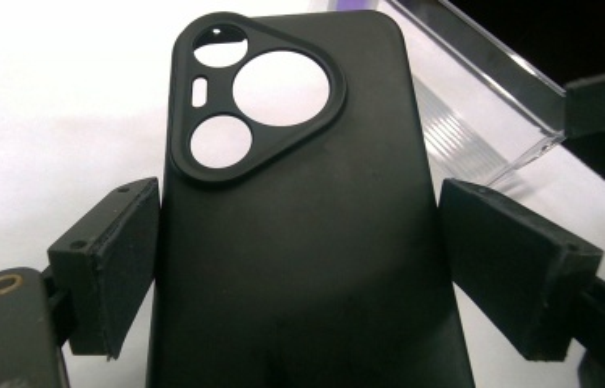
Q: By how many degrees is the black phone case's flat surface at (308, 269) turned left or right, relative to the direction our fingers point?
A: 3 deg left
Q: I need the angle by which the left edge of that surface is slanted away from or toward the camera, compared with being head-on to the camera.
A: 4 deg toward
